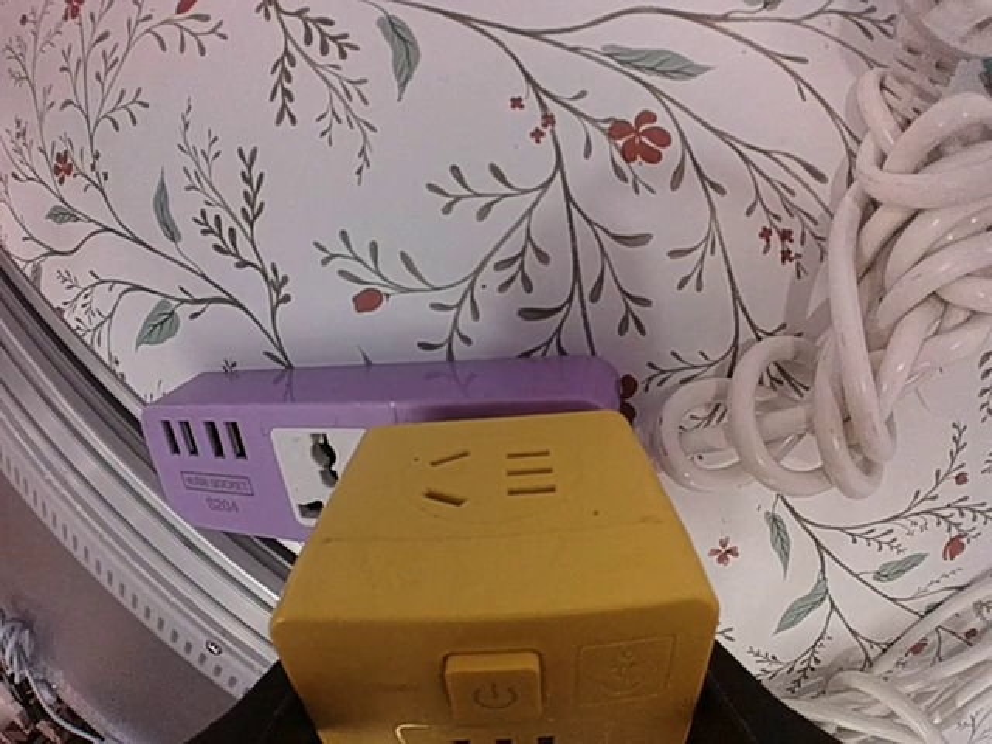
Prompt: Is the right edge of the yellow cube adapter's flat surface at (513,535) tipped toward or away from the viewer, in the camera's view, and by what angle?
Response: toward the viewer by 5 deg

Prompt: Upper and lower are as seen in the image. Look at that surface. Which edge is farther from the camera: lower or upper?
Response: the upper edge

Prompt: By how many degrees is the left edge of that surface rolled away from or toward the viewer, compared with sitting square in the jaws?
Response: away from the viewer by 3 deg

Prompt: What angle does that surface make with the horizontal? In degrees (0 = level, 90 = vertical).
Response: 87 deg

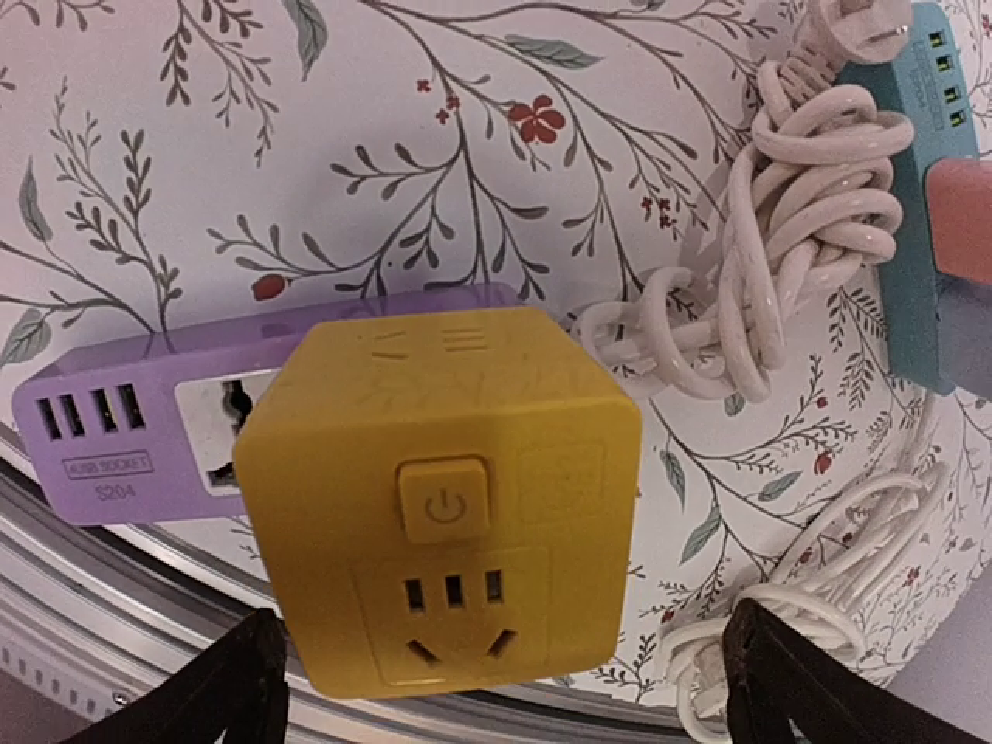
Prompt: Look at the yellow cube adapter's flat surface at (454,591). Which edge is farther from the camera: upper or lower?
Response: the lower edge

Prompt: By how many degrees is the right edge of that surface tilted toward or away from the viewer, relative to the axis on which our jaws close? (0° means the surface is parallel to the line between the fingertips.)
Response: away from the viewer by 9 deg

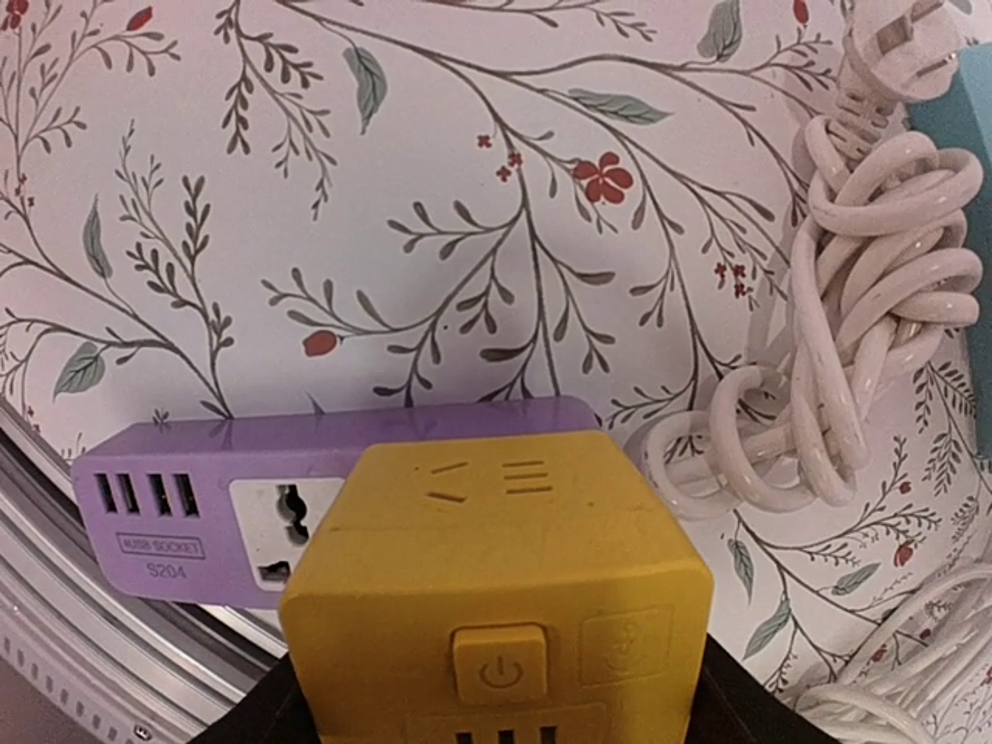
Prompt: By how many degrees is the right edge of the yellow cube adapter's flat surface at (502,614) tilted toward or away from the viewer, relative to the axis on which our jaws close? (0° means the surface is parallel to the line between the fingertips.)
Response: away from the viewer by 2 deg

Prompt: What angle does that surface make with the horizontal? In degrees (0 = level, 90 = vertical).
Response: 4 deg

